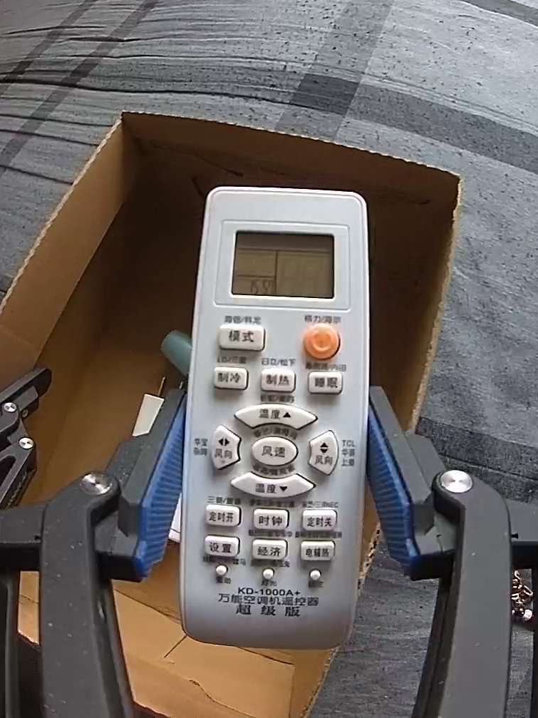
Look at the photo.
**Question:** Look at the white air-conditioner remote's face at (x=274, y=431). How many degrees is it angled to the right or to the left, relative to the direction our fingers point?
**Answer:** to the left by 1°

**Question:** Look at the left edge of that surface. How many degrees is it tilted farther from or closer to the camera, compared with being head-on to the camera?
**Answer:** farther from the camera by 1°

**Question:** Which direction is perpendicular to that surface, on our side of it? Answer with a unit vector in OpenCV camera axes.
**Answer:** [-0.03, -0.13, -0.99]

